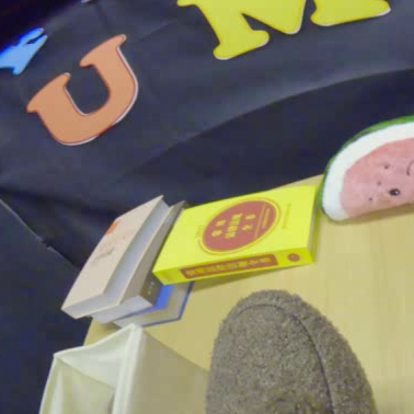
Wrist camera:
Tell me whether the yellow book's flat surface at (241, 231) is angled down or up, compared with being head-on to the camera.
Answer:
up
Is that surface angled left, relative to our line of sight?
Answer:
yes
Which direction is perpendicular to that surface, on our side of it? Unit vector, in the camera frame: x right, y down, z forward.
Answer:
x=-0.42, y=-0.76, z=-0.50
